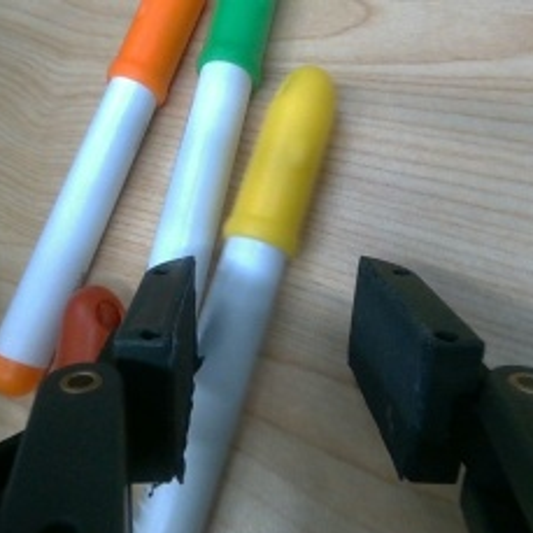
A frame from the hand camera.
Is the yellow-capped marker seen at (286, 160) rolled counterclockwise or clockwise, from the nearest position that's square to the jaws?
Clockwise.

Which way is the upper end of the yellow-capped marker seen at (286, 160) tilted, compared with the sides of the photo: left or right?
Right.

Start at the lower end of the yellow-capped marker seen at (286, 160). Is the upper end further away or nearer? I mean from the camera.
Further away.

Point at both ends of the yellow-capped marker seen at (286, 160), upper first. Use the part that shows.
(317, 67) and (258, 246)

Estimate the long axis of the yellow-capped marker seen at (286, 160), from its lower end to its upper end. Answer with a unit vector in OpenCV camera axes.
x=0.30, y=-0.93, z=0.21

